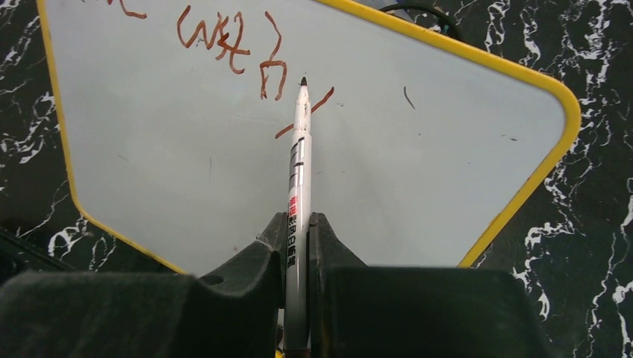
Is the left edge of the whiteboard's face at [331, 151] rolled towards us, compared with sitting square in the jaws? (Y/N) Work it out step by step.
Normal (right, down, forward): [-0.34, 0.44, -0.83]
Line between the fingertips: [1.00, -0.01, 0.01]
Result: N
